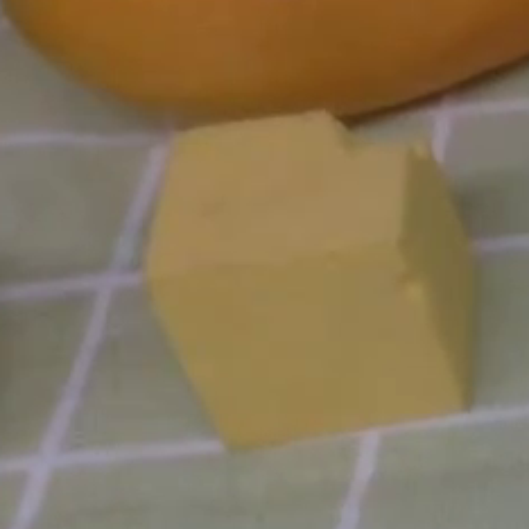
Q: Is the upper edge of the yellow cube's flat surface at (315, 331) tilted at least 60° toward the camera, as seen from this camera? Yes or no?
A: no
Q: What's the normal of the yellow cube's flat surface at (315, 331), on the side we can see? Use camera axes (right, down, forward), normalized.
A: x=-0.10, y=0.64, z=-0.76
